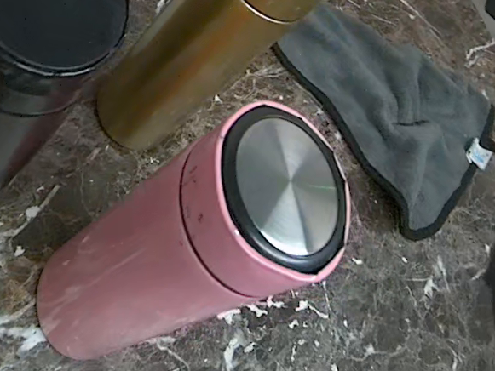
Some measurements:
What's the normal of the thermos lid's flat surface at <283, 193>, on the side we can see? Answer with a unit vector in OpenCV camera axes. x=0.54, y=-0.24, z=-0.81
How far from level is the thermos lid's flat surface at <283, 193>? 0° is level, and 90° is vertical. 3°.
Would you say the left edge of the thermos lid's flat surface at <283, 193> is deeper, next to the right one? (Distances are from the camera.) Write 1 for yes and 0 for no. 0
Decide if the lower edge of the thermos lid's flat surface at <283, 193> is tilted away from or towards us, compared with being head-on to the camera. Towards.
